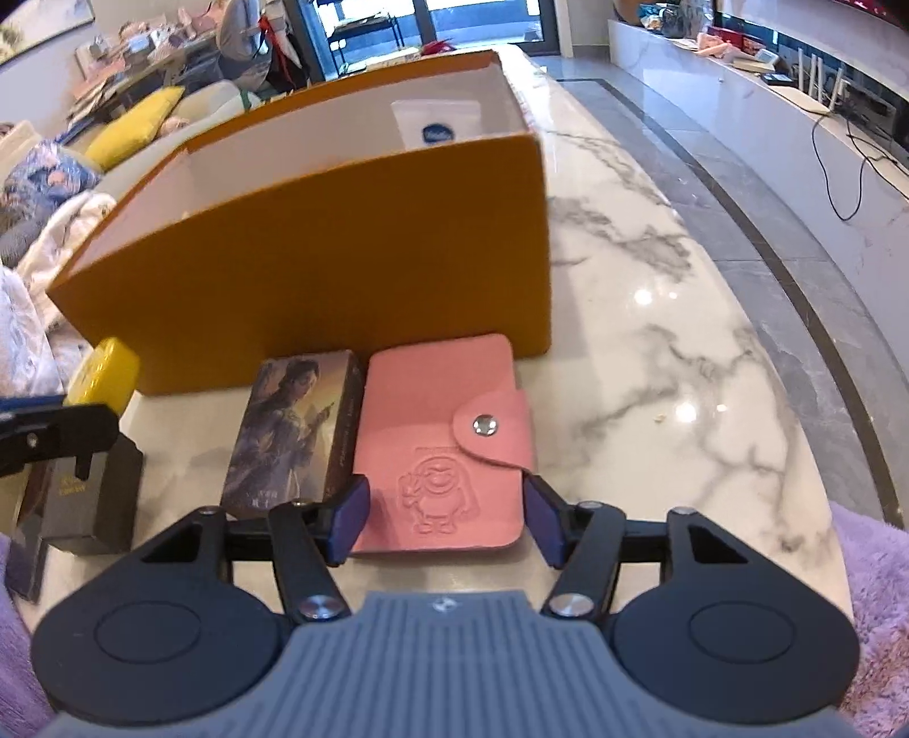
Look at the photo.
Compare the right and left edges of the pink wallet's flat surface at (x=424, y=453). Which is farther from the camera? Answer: Left
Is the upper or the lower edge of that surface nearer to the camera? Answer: Lower
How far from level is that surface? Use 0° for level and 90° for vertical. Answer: 2°
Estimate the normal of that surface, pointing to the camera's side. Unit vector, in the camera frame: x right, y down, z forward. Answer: (-0.20, -0.59, -0.78)
